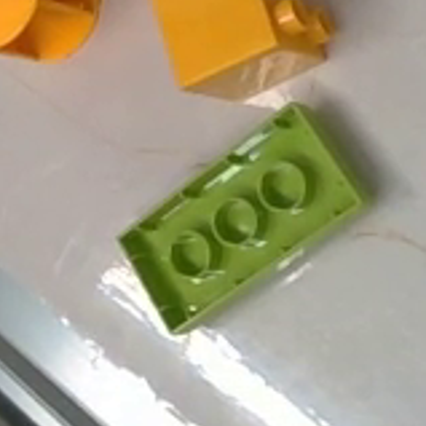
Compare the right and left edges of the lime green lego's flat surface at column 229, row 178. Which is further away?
the left edge
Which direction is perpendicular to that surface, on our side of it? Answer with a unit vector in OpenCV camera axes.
x=-0.51, y=-0.07, z=-0.86
